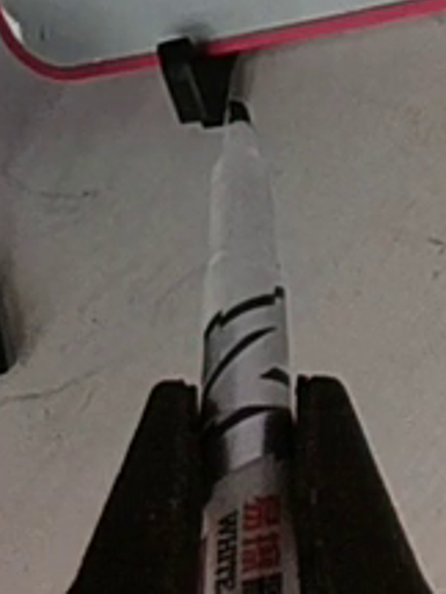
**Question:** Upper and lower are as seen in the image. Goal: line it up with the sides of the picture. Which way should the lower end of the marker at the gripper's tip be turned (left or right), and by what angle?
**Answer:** Turn it 1° left.

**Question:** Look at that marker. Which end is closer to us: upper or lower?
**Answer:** Lower.

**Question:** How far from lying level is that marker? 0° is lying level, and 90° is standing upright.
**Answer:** 30°.

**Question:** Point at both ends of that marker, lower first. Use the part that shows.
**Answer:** (248, 593) and (243, 103)

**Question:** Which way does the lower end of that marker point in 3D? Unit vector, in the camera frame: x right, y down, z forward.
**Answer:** (-0.01, 0.66, -0.75)

